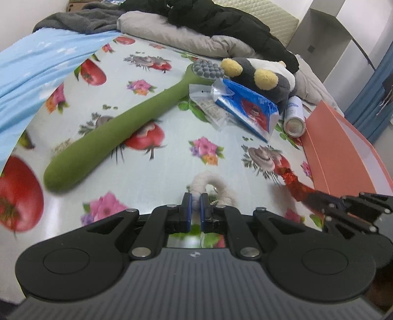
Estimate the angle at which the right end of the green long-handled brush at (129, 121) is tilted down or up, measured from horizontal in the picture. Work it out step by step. Ends: right (220, 65); left (48, 190)
Result: up by 36 degrees
